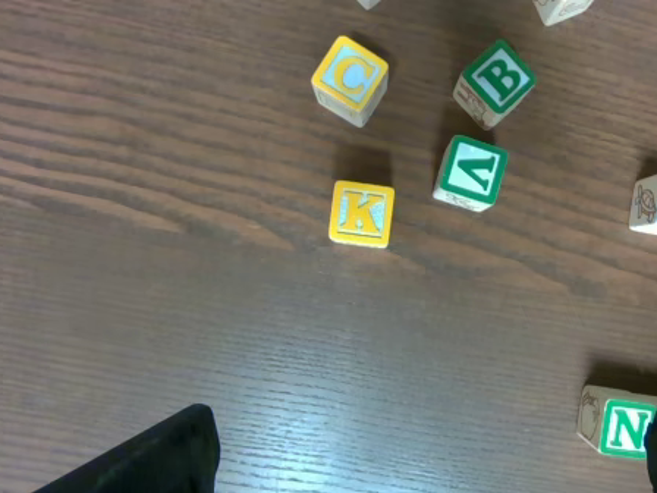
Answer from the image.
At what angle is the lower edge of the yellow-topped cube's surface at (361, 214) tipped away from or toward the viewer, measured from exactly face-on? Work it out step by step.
Normal (right, down, forward): x=-0.11, y=-0.02, z=-0.99
Result: 5° toward
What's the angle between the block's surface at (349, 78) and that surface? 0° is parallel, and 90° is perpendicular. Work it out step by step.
Normal (right, down, forward): x=-0.11, y=0.00, z=-0.99
Other normal: x=-0.11, y=-0.02, z=-0.99
Result: 1°
